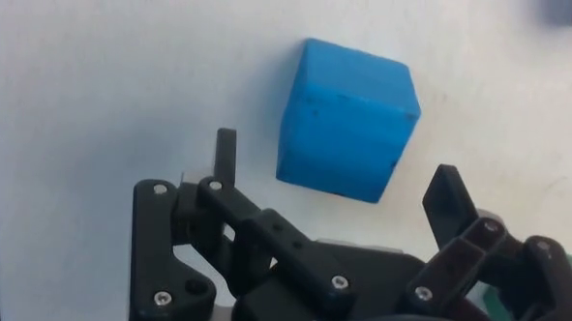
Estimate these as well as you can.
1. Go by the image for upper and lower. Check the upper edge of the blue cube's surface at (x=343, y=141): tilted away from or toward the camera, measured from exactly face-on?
toward
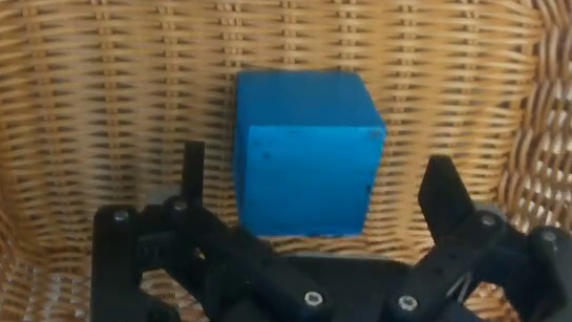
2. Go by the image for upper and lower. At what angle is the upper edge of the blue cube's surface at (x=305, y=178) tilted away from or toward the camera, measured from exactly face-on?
32° toward
